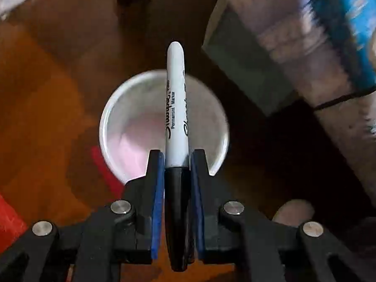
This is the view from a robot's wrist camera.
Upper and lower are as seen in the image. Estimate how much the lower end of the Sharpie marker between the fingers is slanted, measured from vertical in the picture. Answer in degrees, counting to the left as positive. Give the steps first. Ends: lower <179, 270>; upper <174, 41>
Result: -1
